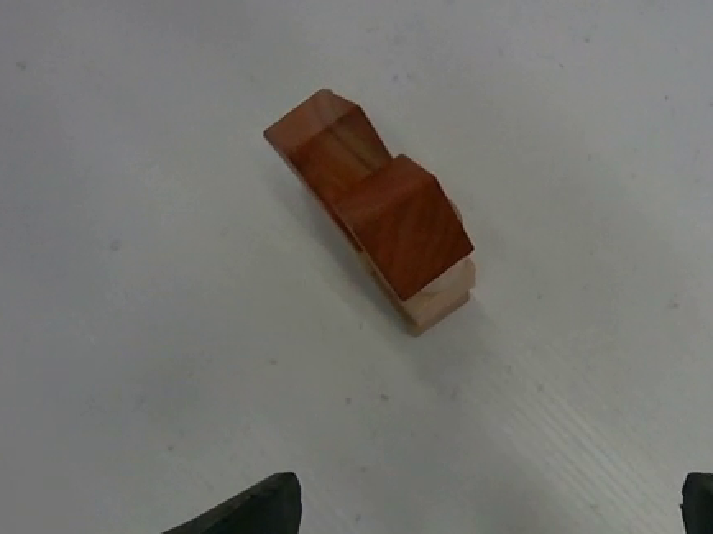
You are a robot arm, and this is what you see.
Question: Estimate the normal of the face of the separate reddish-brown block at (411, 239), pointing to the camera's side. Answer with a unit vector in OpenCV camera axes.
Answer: [0.18, 0.31, -0.93]

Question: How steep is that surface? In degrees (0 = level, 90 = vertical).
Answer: 39°

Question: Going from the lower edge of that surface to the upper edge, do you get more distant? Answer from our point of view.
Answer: Nope

